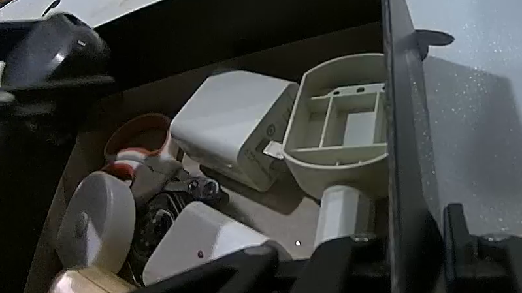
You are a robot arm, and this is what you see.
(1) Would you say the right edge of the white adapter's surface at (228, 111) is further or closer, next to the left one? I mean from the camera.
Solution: Closer.
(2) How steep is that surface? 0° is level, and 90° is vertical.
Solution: 0°.
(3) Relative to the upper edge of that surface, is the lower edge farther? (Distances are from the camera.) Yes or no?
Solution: No.
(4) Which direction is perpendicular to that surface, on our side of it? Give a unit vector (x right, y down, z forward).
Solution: [-0.45, -0.59, -0.67]
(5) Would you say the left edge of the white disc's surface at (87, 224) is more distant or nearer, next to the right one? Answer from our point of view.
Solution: More distant.
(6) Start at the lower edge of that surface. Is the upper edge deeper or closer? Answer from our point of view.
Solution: Deeper.
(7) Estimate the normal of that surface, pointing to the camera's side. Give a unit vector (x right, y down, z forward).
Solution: [-0.60, -0.46, -0.65]
